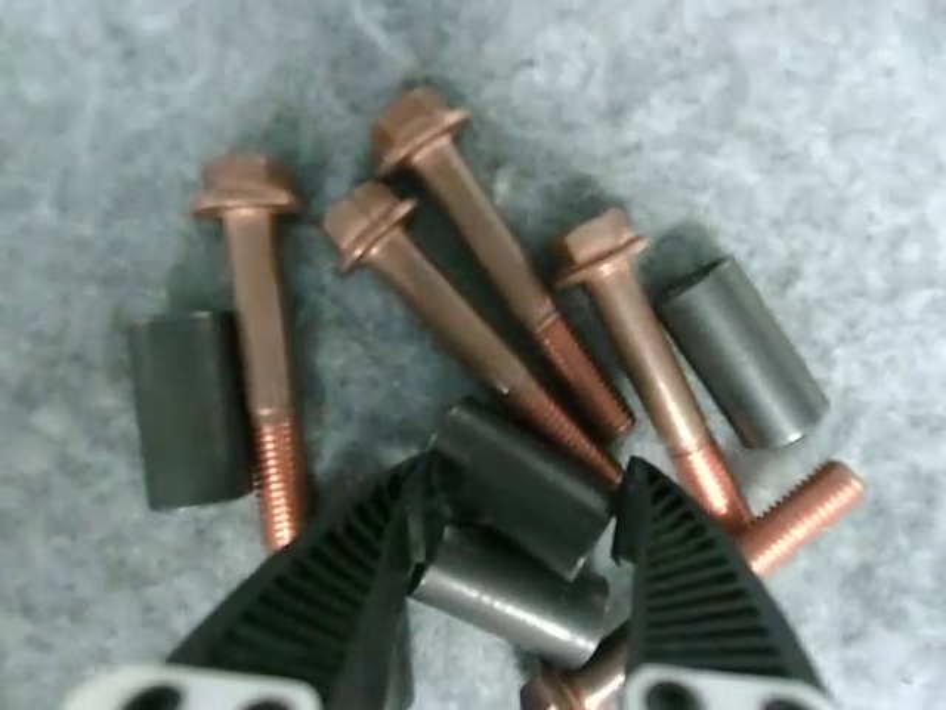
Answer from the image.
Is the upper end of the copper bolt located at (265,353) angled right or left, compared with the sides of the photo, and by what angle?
left by 6 degrees
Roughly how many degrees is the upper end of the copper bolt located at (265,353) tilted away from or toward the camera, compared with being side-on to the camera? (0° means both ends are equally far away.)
toward by 2 degrees
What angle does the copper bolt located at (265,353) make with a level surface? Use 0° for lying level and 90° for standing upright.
0 degrees
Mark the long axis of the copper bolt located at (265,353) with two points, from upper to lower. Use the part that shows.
(243,154) and (286,547)
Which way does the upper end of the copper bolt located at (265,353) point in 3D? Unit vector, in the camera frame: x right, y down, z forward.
(-0.09, -0.99, -0.06)
